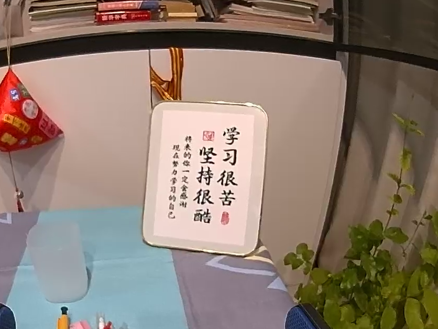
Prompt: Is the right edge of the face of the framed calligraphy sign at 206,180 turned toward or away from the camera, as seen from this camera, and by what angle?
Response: 5° toward the camera

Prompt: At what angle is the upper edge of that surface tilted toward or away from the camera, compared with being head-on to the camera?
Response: 2° away from the camera

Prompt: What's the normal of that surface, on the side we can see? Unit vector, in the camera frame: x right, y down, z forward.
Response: x=-0.05, y=-0.09, z=-0.99

